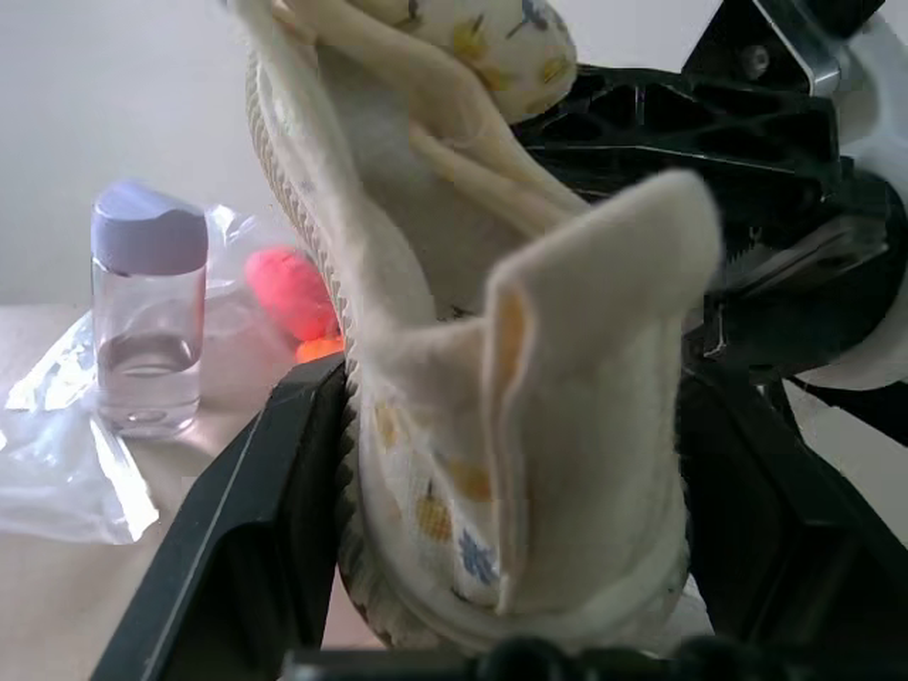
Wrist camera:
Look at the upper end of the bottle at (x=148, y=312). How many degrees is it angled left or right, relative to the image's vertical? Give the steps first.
Ends: upper (x=147, y=183); lower (x=149, y=439)
Result: 0°
